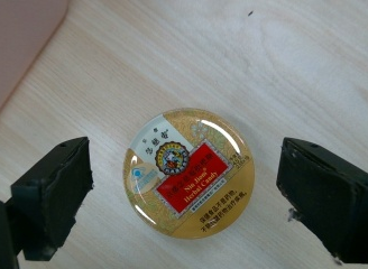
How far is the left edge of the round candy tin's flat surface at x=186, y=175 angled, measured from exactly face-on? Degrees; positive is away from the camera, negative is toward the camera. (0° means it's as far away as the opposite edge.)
-1
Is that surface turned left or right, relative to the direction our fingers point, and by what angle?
5 degrees left.
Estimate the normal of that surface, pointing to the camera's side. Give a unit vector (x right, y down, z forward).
[0.01, 0.00, -1.00]
